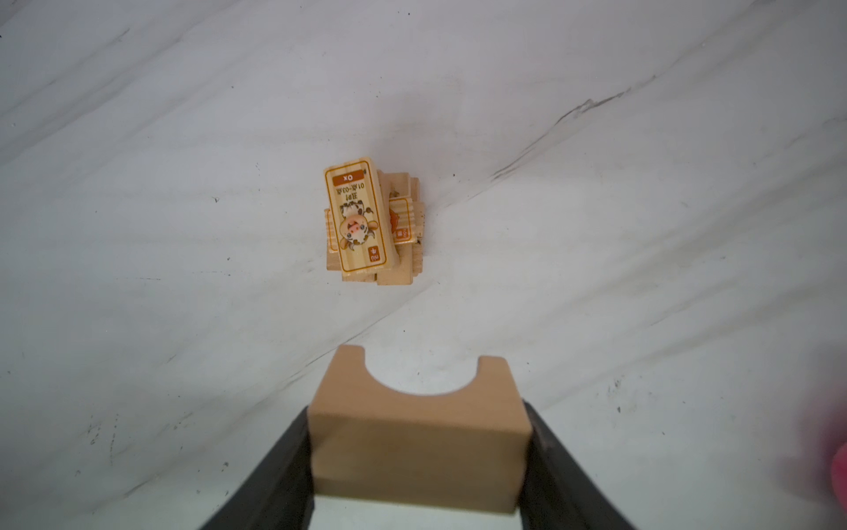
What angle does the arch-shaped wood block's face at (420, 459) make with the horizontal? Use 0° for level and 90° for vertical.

15°.

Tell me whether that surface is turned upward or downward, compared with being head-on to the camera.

Downward.

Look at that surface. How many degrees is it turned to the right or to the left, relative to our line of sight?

To the left by 1°.

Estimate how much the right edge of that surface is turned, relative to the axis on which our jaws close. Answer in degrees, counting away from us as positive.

-2

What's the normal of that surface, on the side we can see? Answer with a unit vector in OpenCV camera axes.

x=0.00, y=0.29, z=-0.96

